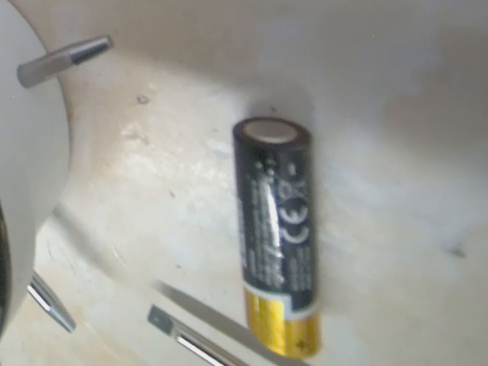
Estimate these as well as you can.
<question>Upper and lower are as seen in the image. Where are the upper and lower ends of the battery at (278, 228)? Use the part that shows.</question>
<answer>(268, 117) and (288, 357)</answer>
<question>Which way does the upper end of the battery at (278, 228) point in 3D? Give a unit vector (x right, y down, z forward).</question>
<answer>[0.00, -0.84, -0.54]</answer>
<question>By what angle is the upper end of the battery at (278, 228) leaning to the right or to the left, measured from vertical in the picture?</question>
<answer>5 degrees to the left.</answer>
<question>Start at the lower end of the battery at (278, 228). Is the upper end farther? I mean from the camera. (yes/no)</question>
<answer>No.</answer>
